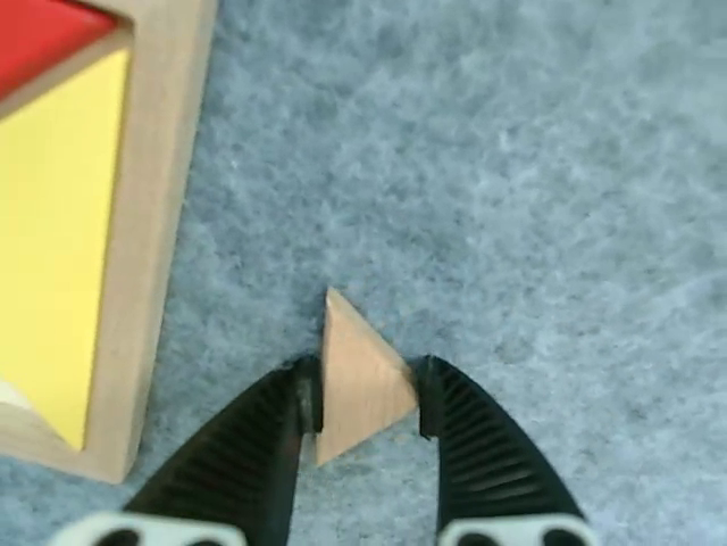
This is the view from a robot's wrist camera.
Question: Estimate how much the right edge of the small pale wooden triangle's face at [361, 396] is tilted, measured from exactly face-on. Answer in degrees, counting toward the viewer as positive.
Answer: 3

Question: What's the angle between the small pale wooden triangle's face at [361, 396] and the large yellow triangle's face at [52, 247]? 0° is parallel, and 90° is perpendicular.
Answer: 4 degrees

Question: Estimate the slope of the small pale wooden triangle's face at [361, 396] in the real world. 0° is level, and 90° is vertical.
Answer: 4 degrees

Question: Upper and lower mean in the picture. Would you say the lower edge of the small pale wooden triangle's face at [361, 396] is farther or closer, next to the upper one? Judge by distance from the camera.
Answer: farther

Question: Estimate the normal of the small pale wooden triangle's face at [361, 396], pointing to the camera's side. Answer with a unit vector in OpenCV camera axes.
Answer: (-0.04, 0.39, -0.92)

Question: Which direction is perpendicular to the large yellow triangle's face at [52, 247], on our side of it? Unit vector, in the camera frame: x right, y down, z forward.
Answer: (-0.04, 0.46, -0.89)

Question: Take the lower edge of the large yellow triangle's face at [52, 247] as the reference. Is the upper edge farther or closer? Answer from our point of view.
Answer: closer

